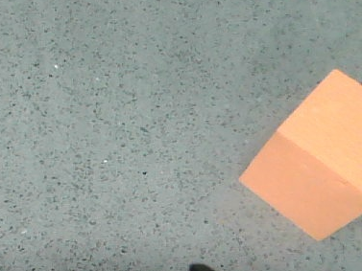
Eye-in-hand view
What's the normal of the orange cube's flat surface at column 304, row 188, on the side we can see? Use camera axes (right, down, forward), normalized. (-0.60, 0.60, -0.52)
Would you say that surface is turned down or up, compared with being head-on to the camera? Down
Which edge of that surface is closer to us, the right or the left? Right
